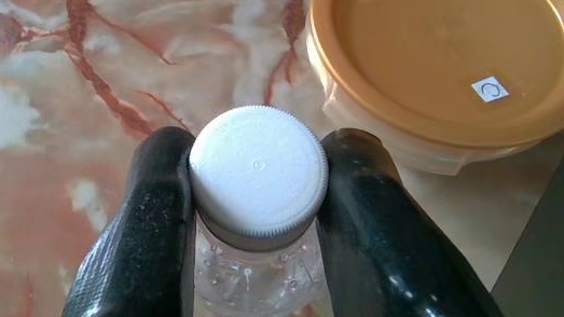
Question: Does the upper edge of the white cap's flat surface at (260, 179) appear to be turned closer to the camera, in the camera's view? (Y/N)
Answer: N

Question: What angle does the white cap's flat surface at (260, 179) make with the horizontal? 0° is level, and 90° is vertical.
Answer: 5 degrees

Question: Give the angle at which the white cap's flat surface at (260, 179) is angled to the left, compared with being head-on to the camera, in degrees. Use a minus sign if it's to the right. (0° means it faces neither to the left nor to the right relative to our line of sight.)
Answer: -3

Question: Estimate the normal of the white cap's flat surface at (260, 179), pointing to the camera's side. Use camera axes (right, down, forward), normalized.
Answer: x=0.08, y=-0.47, z=-0.88

